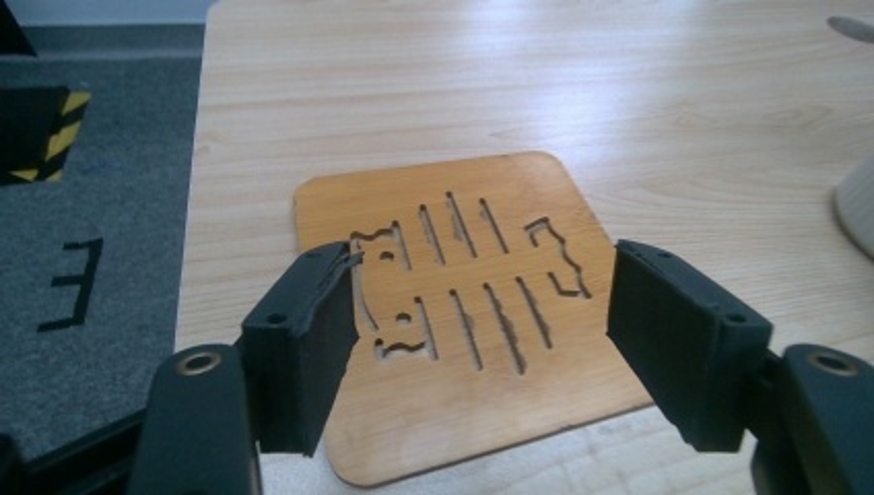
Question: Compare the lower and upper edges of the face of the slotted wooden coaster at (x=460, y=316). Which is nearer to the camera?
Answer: lower

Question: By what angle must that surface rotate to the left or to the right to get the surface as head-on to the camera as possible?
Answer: turn it 9 degrees left

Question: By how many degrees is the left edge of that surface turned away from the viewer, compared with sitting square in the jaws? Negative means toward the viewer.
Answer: -6

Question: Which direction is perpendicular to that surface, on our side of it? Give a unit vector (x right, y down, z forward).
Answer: [0.09, -0.59, -0.80]

